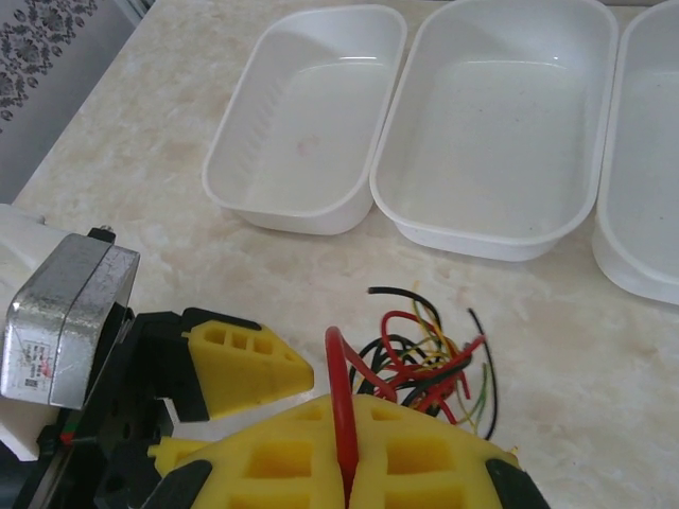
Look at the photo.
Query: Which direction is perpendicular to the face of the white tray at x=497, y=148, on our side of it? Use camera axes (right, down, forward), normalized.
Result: (-0.26, -0.39, -0.88)
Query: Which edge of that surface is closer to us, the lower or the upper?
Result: Lower.
